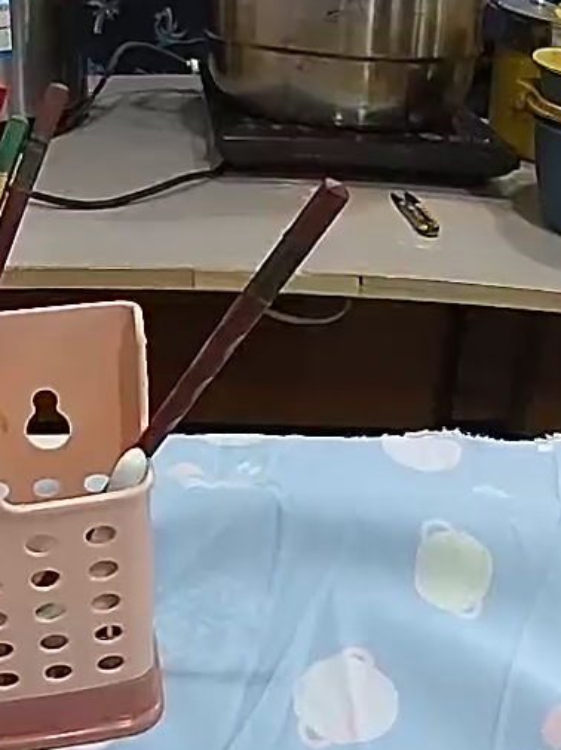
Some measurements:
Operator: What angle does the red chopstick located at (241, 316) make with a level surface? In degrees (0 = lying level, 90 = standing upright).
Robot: 59 degrees.
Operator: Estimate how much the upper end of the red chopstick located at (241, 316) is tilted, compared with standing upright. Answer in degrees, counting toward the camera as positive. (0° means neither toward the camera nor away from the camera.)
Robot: 6
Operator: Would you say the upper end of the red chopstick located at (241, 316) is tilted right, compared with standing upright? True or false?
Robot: True.
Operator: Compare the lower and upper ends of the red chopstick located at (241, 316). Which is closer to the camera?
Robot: Upper.
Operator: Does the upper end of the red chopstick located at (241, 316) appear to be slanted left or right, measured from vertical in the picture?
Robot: Right.
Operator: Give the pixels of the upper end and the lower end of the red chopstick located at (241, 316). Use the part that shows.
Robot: (341, 183) and (142, 451)
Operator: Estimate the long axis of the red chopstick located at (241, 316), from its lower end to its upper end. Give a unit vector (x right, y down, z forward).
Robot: x=0.55, y=-0.67, z=-0.50
